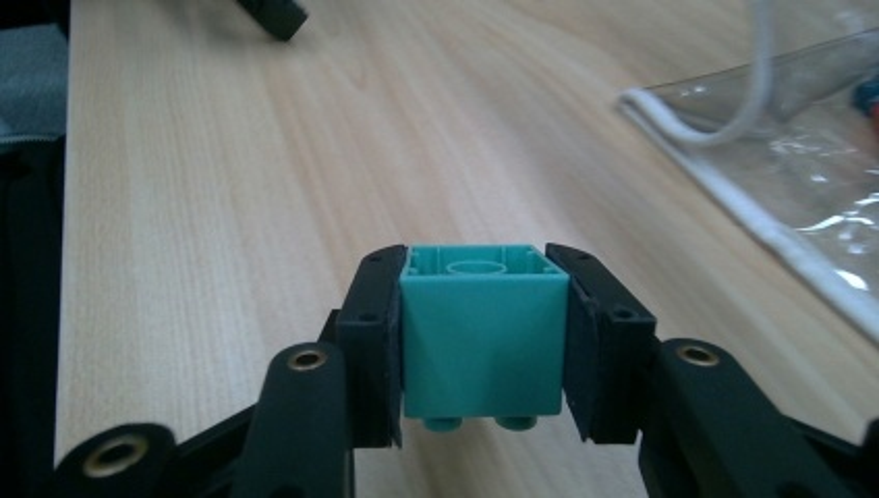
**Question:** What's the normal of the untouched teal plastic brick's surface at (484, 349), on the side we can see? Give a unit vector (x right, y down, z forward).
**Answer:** (-0.01, 0.10, -1.00)

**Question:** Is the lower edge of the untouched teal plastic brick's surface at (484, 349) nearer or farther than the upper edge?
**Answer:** farther

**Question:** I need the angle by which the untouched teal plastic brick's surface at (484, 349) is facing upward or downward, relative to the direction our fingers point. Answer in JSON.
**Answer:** {"direction": "up", "degrees": 12}

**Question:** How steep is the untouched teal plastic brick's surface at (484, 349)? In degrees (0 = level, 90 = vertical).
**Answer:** 41 deg

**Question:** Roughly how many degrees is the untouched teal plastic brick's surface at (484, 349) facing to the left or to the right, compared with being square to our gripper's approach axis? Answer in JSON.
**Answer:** {"direction": "left", "degrees": 1}

